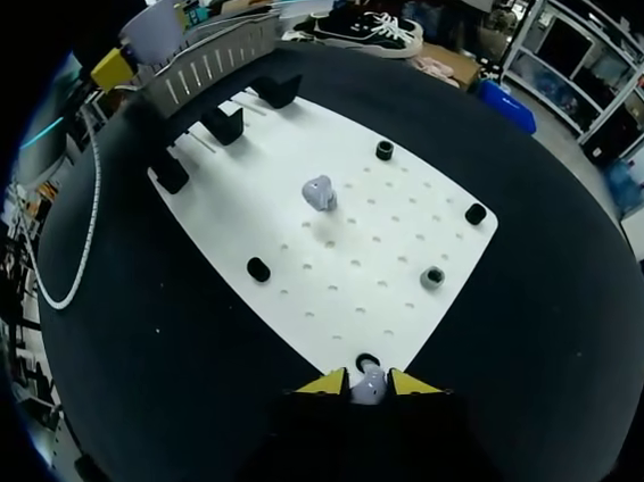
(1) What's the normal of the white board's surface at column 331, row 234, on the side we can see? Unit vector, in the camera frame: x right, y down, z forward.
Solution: (-0.09, -0.41, -0.91)
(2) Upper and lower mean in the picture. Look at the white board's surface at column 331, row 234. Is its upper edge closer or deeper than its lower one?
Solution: deeper
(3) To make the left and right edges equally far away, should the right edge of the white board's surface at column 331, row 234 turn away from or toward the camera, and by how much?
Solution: turn it 4 degrees away from the camera
